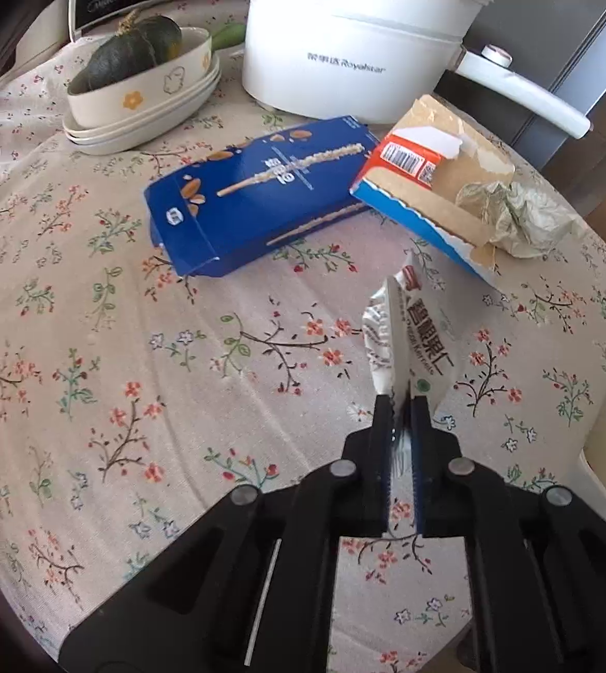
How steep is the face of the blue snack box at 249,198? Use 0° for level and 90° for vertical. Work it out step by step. Normal (right, down, forward): [0.08, -0.36, -0.93]
Up: [0.05, -0.38, -0.92]
Result: 2 degrees
